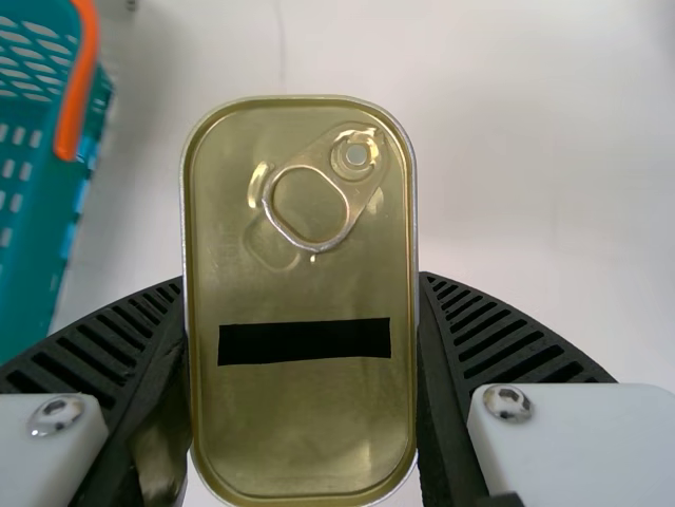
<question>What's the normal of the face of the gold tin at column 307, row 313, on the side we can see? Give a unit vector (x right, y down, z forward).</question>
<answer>x=0.06, y=-0.01, z=-1.00</answer>
